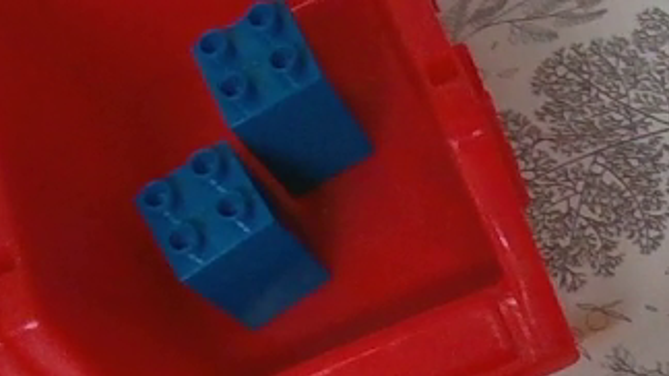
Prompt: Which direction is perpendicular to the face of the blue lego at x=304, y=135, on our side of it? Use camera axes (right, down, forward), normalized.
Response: [0.33, 0.71, -0.62]

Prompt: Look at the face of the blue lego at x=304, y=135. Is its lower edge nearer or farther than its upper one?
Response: Farther

